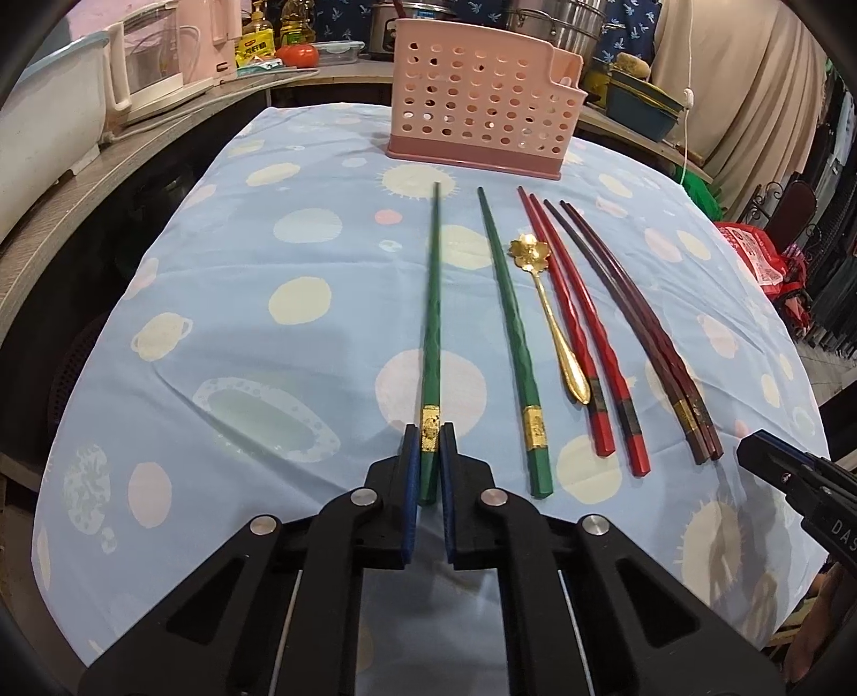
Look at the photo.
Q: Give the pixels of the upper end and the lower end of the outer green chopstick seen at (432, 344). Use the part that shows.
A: (437, 182) and (426, 505)
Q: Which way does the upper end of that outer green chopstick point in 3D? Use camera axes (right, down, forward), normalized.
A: (0.03, -0.80, 0.60)
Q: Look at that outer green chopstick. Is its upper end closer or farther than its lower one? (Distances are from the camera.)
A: Farther
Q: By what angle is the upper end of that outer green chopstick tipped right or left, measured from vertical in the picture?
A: Right by 2 degrees
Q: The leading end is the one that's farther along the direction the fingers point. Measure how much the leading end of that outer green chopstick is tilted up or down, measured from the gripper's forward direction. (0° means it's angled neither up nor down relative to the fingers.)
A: Up by 38 degrees
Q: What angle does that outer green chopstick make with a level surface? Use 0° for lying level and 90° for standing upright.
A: 2 degrees
